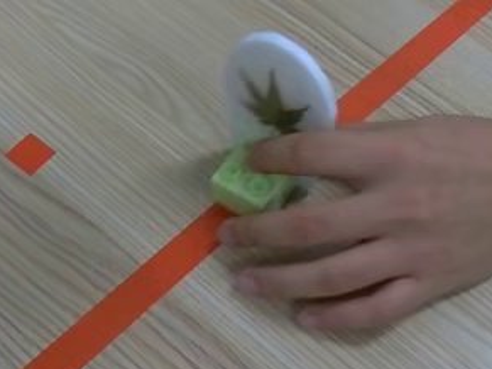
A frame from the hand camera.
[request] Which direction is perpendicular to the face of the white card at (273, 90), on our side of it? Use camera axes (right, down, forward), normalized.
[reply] x=-0.42, y=0.70, z=-0.58
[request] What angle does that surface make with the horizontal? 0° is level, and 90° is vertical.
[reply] 88 degrees
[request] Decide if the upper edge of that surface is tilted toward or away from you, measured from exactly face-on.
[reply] toward me
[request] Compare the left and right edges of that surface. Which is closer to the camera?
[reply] the right edge
